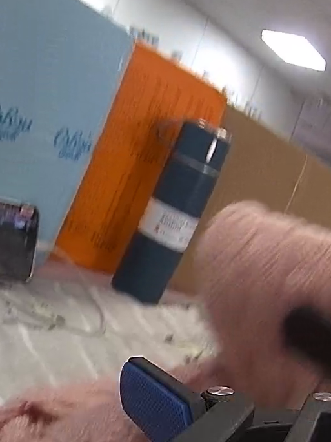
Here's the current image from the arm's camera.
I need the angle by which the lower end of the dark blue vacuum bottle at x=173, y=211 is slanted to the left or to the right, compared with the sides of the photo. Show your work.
Ends: lower x=132, y=297; upper x=211, y=123
Result: 24° left
